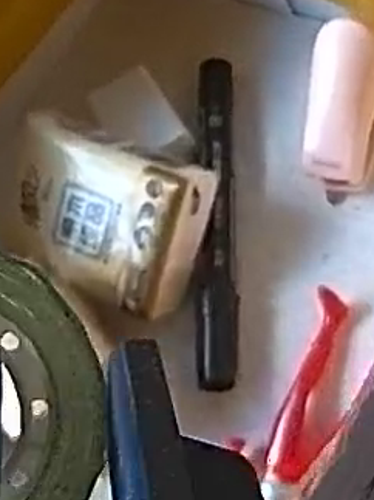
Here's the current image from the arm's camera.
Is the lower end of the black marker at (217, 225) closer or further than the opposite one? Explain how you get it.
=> Ends: lower (215, 392); upper (216, 57)
Axis, upper to lower (right, down, forward): (-0.02, 0.91, -0.42)
Result: Closer
